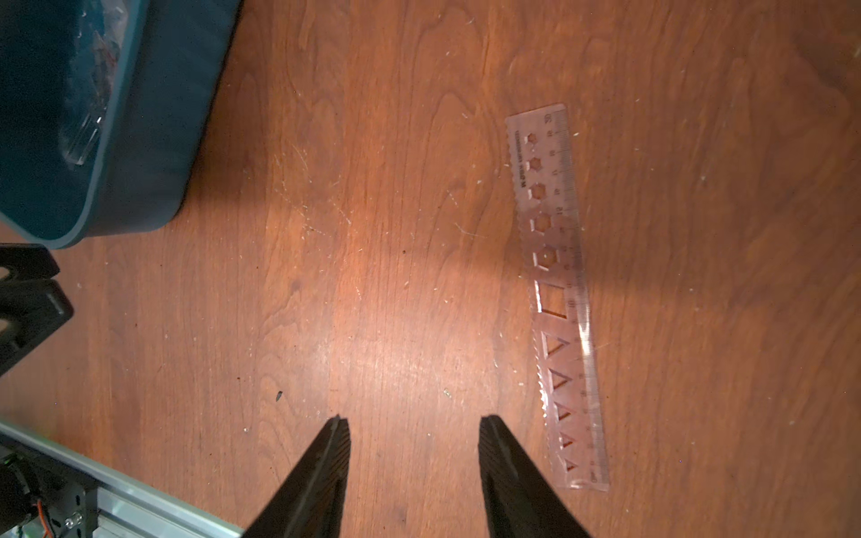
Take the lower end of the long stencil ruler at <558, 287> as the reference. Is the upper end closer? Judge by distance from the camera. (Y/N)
Y
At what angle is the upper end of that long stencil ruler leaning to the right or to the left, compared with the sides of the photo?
Left by 6°
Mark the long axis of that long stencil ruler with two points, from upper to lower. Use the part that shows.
<539, 107> and <578, 489>
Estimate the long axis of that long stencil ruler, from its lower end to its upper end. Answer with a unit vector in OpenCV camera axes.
(-0.14, -0.99, -0.08)
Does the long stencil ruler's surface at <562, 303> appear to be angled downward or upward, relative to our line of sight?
Down
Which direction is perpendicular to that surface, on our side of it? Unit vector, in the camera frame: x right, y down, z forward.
(-0.20, 0.11, -0.97)
